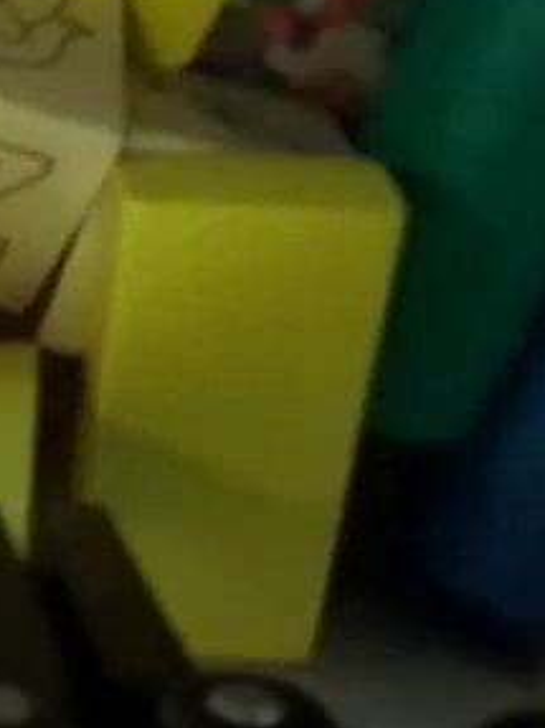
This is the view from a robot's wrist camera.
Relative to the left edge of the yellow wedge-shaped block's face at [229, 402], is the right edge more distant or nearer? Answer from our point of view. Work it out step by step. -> Normal (right, down, forward): x=0.38, y=0.25, z=-0.89
Result: More distant
